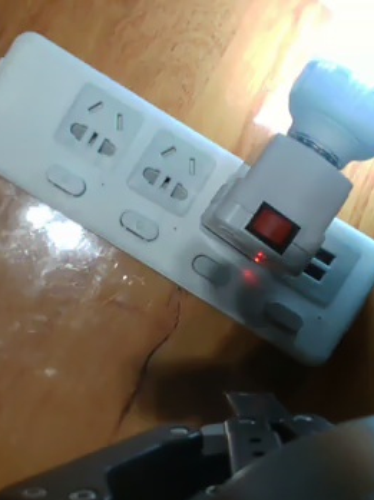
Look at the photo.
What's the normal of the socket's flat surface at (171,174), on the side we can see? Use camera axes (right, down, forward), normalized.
x=0.07, y=0.03, z=-1.00

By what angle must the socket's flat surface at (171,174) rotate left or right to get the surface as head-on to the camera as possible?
Turn it 3° left.

